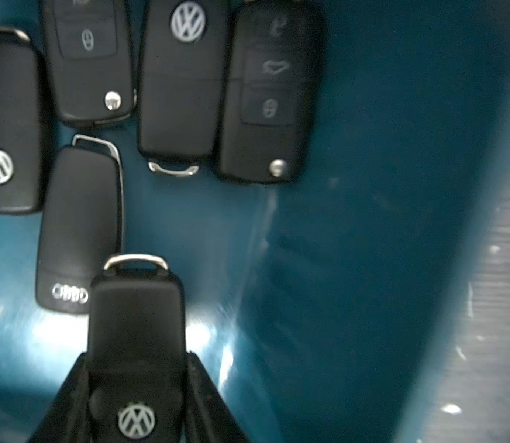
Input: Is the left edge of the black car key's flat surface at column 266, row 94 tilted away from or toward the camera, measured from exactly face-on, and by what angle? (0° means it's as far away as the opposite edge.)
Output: 25° toward the camera.
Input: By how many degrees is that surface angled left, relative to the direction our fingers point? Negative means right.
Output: 0
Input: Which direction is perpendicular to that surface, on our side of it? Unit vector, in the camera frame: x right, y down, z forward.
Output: [0.39, 0.15, -0.91]
